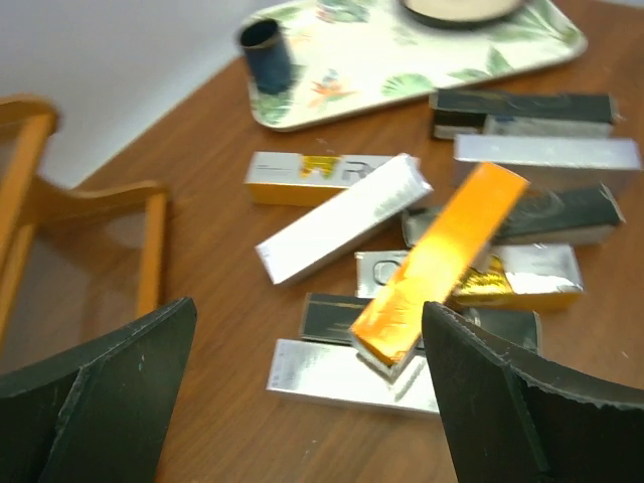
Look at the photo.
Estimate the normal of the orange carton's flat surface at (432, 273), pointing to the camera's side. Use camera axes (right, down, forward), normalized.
[-0.15, -0.50, -0.85]
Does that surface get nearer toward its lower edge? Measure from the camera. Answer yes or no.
yes
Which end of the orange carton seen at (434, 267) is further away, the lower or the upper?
upper
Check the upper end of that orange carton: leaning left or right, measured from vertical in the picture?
right
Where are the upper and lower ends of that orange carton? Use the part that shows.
(506, 167) and (364, 361)
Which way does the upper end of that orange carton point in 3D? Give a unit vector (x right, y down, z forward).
[0.63, -0.72, 0.30]
